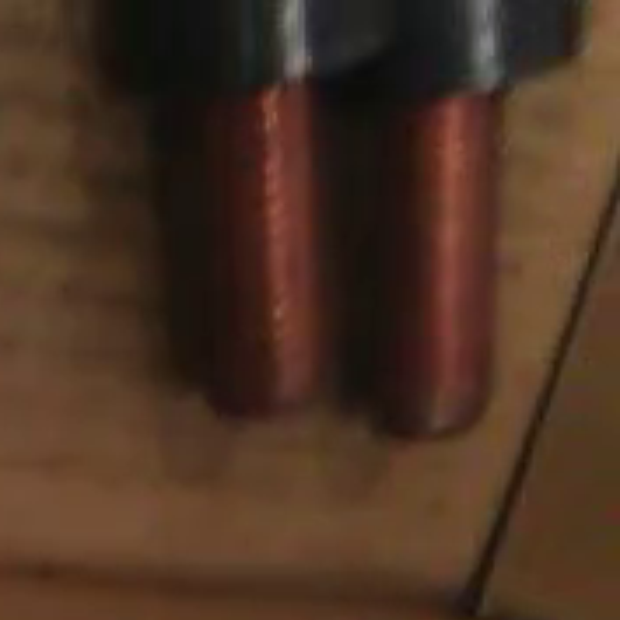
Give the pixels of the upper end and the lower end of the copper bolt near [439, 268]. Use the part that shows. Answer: [441, 96] and [438, 434]
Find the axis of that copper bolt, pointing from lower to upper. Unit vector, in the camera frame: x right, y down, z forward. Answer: [-0.07, -0.96, -0.29]
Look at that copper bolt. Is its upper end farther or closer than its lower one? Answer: closer
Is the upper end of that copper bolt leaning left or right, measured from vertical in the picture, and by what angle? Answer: 0°
